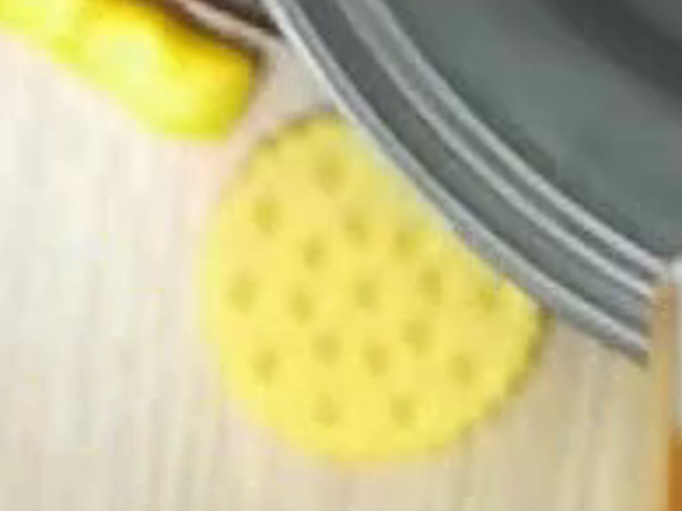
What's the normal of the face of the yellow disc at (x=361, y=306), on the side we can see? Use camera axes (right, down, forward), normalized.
x=-0.02, y=0.18, z=-0.98
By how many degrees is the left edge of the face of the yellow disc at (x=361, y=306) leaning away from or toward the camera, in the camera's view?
1° away from the camera
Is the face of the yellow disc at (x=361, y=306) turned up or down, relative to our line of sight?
down
